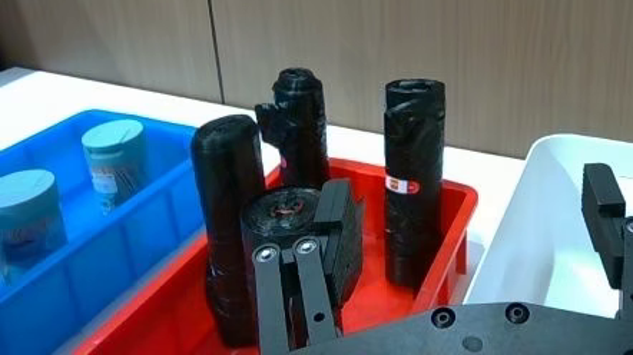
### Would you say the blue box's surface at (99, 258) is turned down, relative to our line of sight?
yes

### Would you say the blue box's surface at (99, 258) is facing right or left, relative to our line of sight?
right

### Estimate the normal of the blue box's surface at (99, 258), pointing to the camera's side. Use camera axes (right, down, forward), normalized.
(0.87, 0.25, -0.42)

